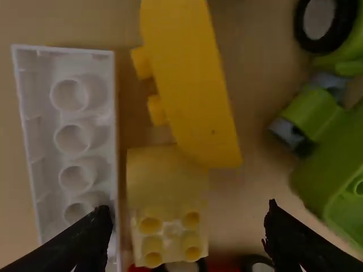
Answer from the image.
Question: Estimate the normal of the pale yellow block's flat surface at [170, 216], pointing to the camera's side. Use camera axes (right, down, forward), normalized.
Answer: x=0.10, y=0.20, z=-0.97

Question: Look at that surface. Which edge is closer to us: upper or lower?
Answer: upper

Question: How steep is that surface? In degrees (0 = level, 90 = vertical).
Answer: 3°

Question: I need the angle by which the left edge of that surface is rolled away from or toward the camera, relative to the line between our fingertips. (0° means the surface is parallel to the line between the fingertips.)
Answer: toward by 7°

